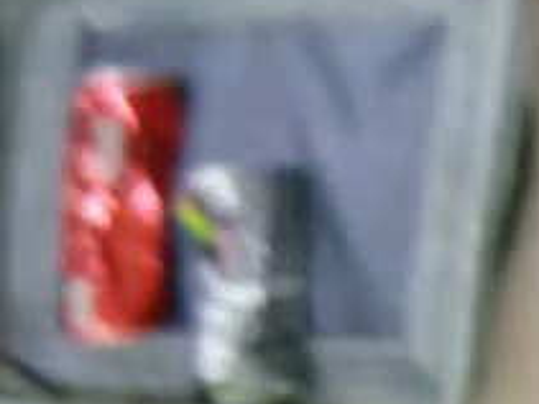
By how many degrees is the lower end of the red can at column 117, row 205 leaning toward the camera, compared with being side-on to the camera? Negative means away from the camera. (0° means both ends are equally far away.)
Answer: 1
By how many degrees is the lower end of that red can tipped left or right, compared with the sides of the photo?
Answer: Left by 5°.
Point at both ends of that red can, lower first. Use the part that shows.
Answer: column 110, row 344 and column 135, row 67
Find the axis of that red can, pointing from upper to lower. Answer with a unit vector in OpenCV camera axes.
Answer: (-0.06, 1.00, -0.03)
